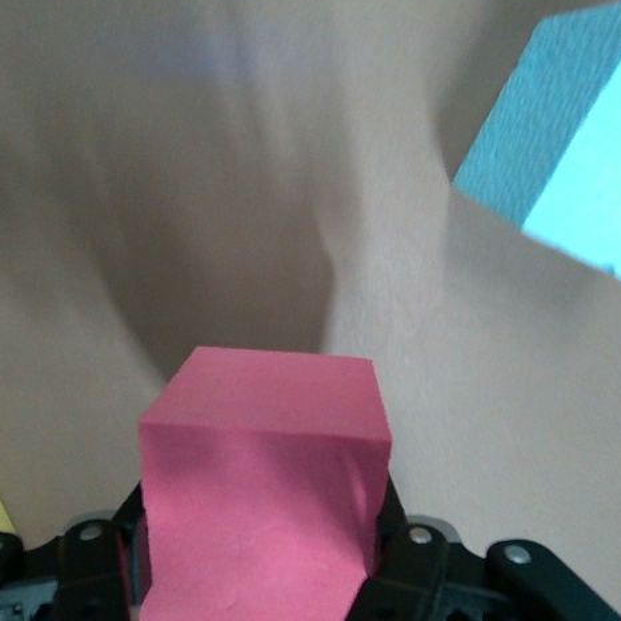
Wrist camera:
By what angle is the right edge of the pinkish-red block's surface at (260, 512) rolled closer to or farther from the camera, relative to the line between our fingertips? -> 0 degrees
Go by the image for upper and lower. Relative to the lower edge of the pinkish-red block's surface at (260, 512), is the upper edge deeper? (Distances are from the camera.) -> No
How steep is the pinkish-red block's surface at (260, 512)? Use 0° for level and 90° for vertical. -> 11 degrees
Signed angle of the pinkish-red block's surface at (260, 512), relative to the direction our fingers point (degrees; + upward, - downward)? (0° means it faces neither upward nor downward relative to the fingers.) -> -8
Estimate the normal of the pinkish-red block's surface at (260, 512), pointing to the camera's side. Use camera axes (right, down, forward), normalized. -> [0.01, 0.22, -0.97]
